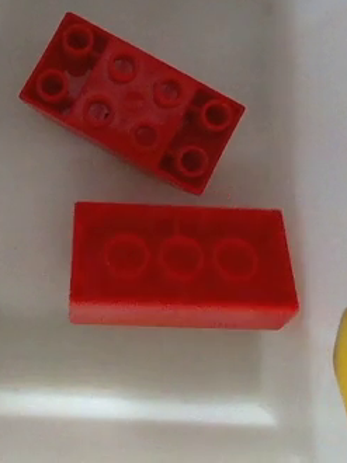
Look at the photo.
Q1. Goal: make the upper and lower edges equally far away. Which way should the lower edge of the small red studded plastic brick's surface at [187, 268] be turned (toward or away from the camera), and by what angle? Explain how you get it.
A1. Normal (right, down, forward): [0.13, -0.06, -0.99]
Result: 0 degrees

